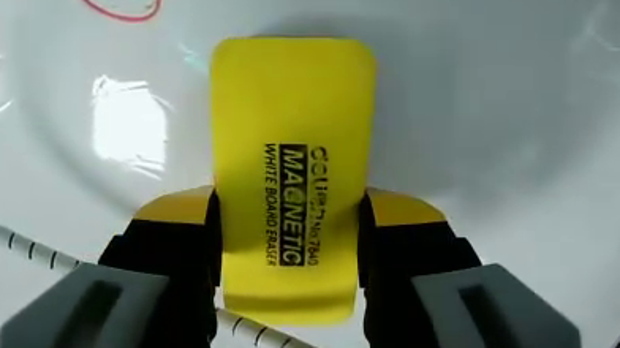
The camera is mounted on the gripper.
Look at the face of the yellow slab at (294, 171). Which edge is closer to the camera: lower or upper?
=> the upper edge
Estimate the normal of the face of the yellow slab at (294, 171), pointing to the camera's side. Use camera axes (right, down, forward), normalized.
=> x=0.04, y=0.38, z=-0.92
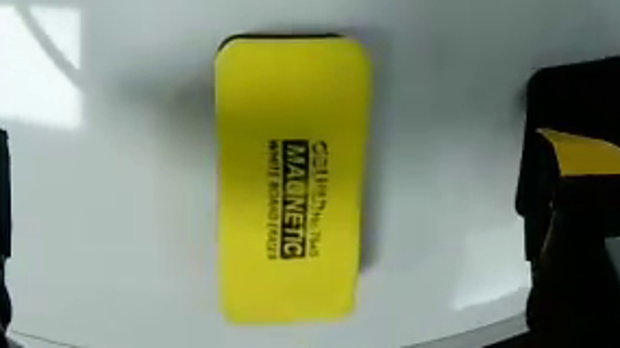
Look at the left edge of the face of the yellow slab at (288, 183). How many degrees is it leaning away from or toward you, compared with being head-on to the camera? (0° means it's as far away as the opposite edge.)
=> toward me by 5 degrees
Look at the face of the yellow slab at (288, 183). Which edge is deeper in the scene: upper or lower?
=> the lower edge
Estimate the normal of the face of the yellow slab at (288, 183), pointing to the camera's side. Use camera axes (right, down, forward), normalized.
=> x=0.12, y=0.35, z=-0.93
